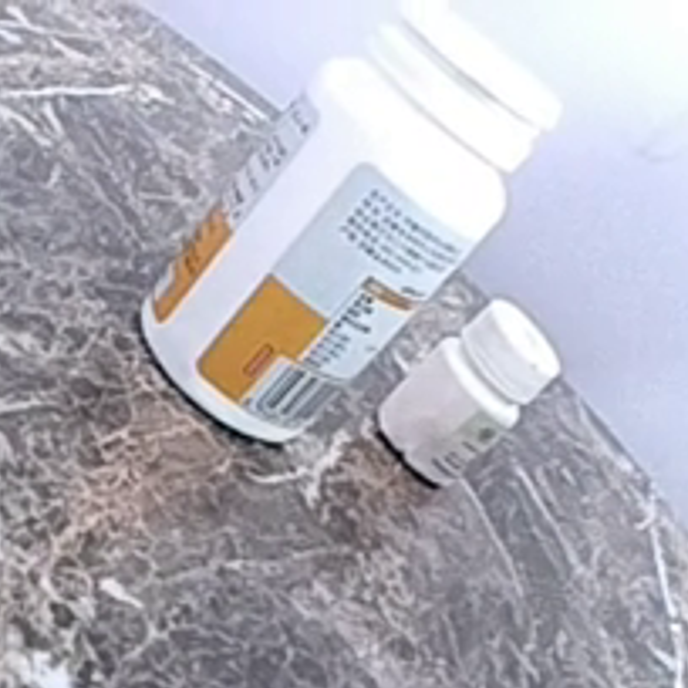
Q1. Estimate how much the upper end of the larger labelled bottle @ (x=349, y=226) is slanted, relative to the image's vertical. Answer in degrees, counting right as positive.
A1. 38

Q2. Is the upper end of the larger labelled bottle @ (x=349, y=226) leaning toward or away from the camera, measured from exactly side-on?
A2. toward

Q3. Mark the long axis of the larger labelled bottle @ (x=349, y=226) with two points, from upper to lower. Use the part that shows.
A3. (x=490, y=39) and (x=205, y=409)

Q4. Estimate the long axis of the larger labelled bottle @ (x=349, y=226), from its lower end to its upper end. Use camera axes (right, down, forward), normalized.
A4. (0.63, -0.72, -0.29)

